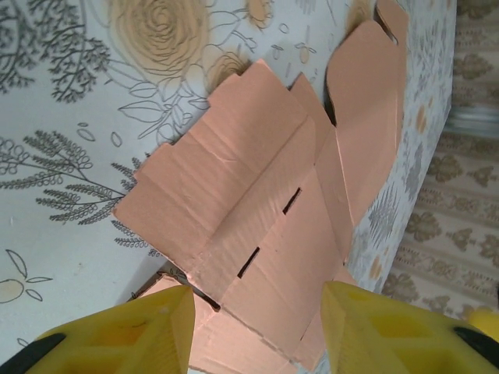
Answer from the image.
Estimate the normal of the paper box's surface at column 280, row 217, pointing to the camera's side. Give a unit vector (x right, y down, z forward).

(0.77, 0.26, -0.58)

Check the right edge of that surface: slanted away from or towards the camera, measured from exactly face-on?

away

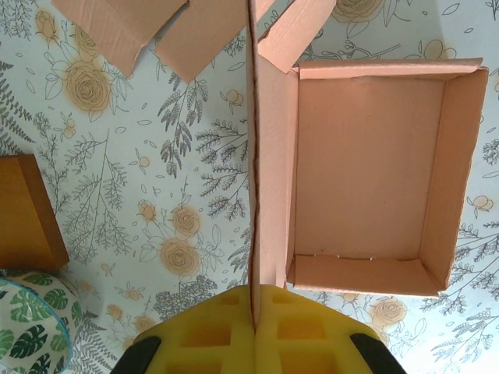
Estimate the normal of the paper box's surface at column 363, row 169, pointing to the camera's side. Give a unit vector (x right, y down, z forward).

(-0.21, 0.26, -0.94)

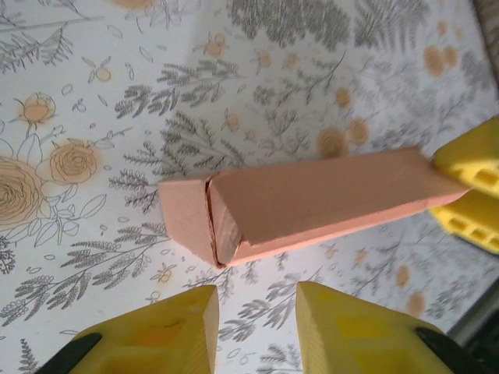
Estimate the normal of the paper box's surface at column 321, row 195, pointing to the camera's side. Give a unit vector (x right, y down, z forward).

(0.26, -0.66, -0.70)

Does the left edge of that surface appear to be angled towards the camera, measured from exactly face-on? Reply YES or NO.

YES

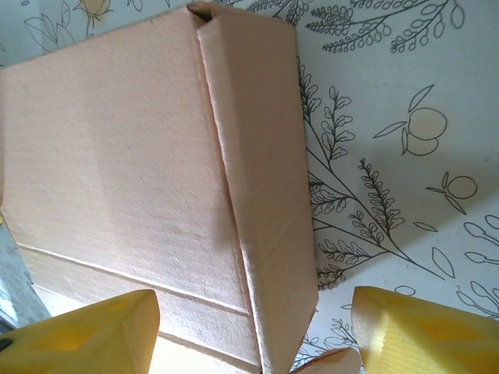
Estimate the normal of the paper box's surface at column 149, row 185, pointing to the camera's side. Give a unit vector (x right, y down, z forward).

(-0.51, 0.33, -0.79)

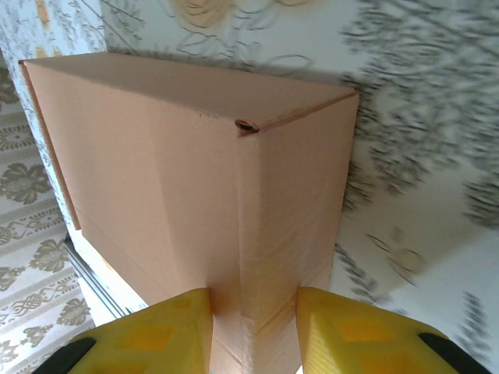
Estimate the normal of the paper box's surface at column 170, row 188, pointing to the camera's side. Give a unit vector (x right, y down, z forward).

(-0.69, 0.34, -0.64)

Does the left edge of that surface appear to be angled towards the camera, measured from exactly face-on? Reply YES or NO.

NO

